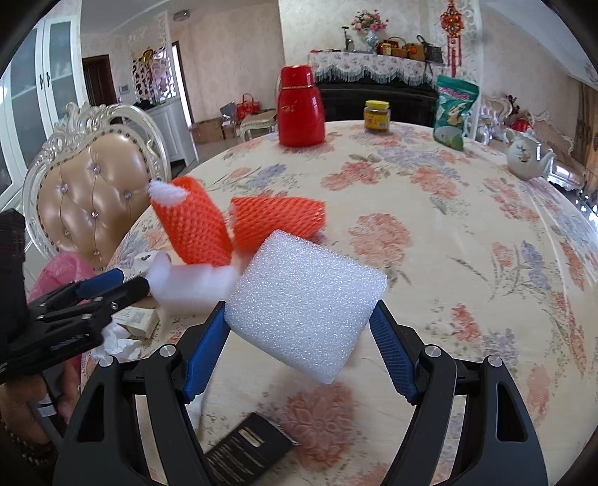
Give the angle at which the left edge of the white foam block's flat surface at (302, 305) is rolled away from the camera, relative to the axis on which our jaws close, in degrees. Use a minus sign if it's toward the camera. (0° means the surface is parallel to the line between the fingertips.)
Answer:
3
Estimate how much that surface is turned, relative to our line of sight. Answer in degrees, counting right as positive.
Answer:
-2
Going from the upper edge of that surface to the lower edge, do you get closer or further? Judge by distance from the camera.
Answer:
Closer.
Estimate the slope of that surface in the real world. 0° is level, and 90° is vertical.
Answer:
14°.
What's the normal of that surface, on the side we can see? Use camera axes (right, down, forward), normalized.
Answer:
(-0.06, -0.57, -0.82)
